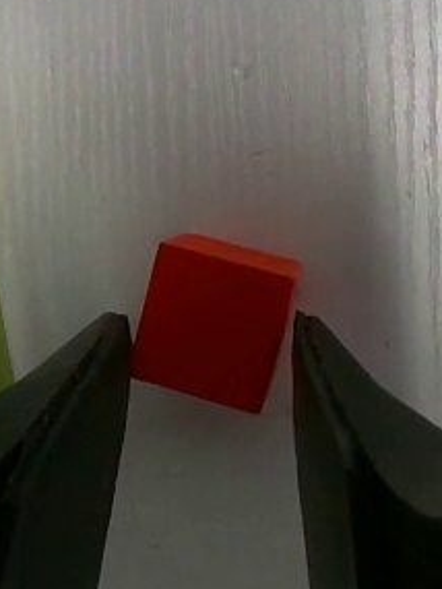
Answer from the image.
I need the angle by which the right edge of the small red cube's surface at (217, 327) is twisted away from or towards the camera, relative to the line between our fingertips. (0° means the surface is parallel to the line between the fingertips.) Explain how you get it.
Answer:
Normal (right, down, forward): x=-0.13, y=0.13, z=-0.98
Line between the fingertips: x=1.00, y=0.01, z=-0.03
Result: Towards by 6 degrees.
